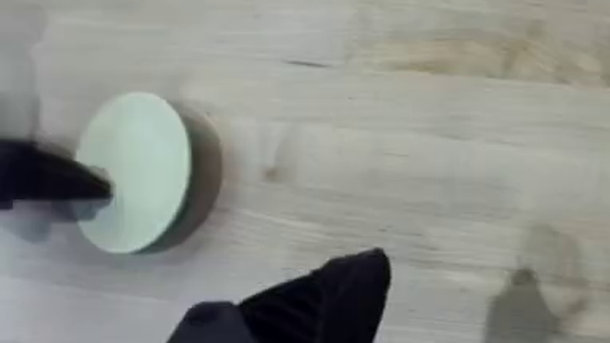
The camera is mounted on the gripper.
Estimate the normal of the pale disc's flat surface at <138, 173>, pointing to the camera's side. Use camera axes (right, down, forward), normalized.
(-0.59, -0.21, -0.78)
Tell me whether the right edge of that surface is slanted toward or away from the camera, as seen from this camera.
toward the camera
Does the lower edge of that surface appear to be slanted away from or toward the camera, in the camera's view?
toward the camera
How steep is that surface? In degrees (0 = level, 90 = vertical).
10 degrees
